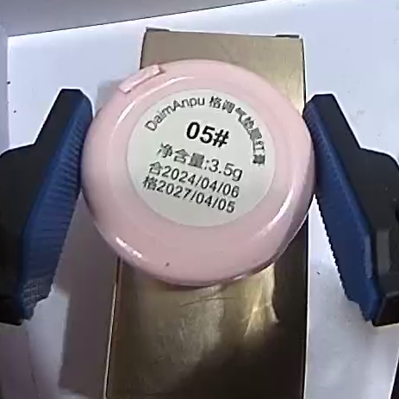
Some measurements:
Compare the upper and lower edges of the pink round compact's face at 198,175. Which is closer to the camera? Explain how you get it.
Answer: Normal (right, down, forward): [0.05, -0.16, -0.99]
Result: lower
